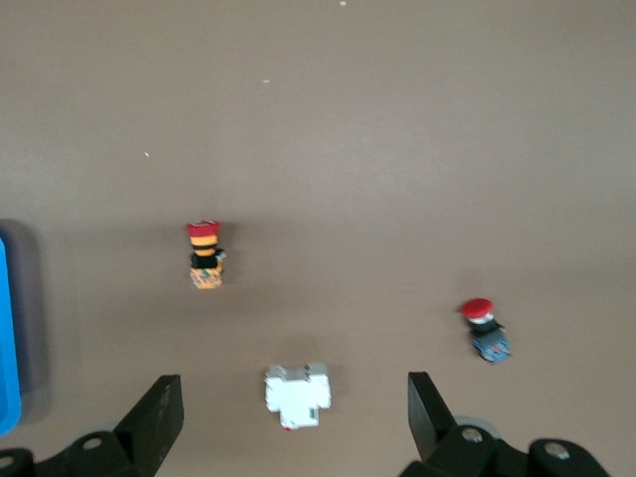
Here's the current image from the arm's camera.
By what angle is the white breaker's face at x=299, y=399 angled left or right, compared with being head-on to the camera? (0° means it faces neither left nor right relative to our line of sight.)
right by 1 deg
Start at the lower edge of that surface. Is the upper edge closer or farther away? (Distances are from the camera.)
closer
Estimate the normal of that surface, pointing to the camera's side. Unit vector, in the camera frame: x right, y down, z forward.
x=0.05, y=0.14, z=-0.99
